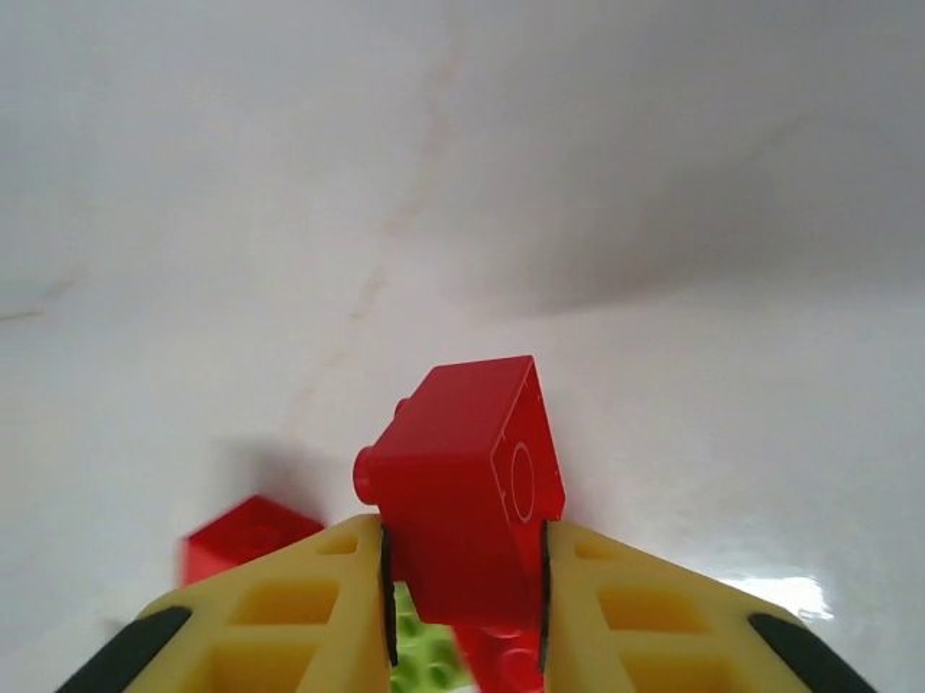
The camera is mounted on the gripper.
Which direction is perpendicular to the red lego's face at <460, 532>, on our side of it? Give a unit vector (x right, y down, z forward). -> (-0.24, 0.39, -0.89)
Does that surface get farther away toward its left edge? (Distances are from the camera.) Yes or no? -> Yes
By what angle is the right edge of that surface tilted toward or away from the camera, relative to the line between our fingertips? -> Toward by 14°
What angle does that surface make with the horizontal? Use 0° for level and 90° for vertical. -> 13°
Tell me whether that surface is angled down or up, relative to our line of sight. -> Down
